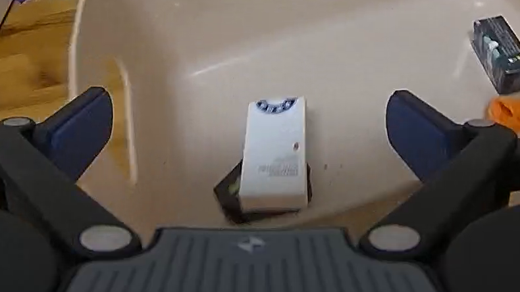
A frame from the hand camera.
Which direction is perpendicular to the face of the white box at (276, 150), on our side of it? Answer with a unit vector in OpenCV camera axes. x=-0.15, y=-0.56, z=-0.81
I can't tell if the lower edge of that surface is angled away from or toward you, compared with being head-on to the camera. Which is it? toward me
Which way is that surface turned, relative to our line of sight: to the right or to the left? to the left
